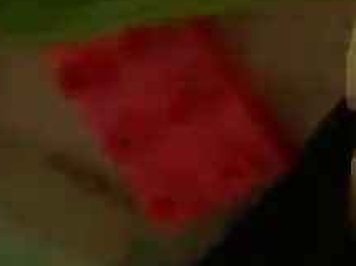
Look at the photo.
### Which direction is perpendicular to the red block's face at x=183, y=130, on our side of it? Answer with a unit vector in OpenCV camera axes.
x=-0.40, y=0.42, z=-0.81

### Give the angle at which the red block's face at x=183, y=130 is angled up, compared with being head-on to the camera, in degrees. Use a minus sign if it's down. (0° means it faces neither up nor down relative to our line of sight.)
-27

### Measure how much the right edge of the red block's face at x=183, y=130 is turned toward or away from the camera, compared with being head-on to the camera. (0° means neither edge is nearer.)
toward by 26 degrees

